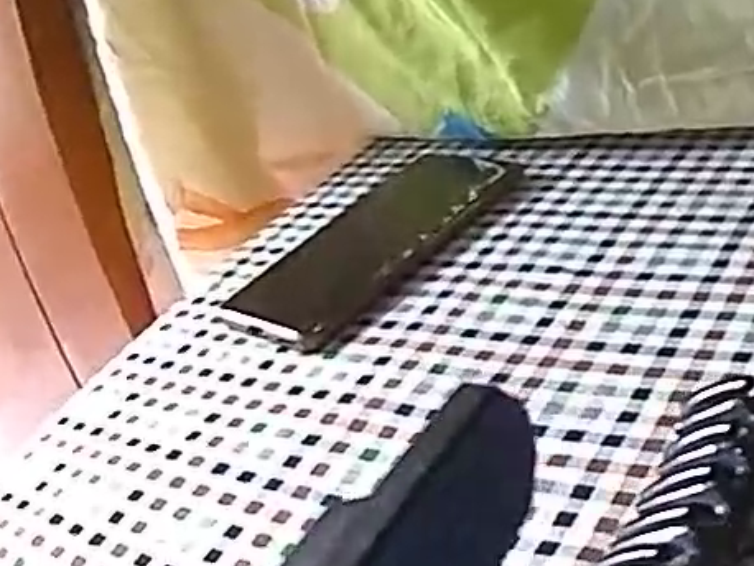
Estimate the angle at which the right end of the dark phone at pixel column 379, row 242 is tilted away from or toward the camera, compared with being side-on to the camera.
32° away
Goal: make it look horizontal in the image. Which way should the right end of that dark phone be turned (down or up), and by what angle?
turn it 38° down
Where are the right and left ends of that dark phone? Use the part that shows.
column 508, row 143 and column 253, row 343
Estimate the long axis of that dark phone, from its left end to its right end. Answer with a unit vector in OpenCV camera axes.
(0.68, -0.54, 0.49)
